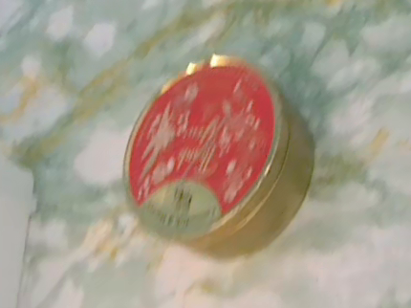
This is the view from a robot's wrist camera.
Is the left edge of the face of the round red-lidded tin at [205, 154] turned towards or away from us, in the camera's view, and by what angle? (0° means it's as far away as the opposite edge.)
35° away

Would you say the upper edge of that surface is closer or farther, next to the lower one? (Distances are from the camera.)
farther

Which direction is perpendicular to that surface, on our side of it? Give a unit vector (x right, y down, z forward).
(-0.53, -0.41, -0.75)

